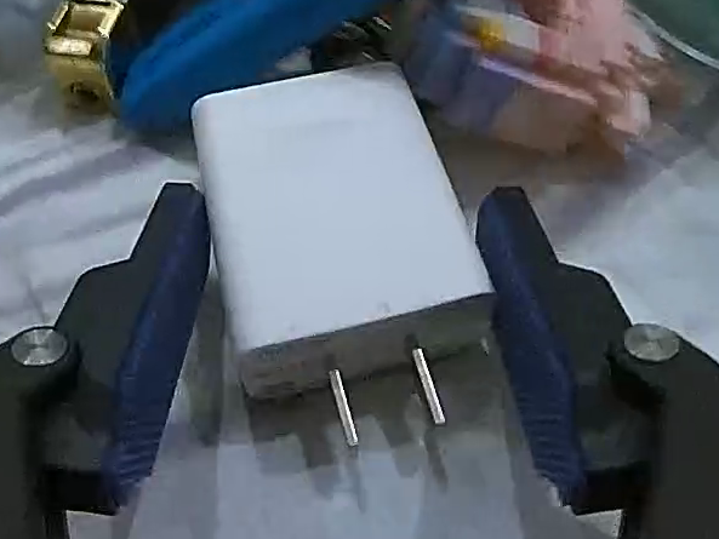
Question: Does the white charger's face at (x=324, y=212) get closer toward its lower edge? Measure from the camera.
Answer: Yes

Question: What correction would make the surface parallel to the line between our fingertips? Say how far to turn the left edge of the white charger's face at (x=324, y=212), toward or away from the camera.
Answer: Turn it toward the camera by 3 degrees

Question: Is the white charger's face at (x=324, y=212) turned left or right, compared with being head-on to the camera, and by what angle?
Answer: Left by 4 degrees

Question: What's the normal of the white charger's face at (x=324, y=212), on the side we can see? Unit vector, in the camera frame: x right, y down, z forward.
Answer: [-0.02, -0.45, -0.89]

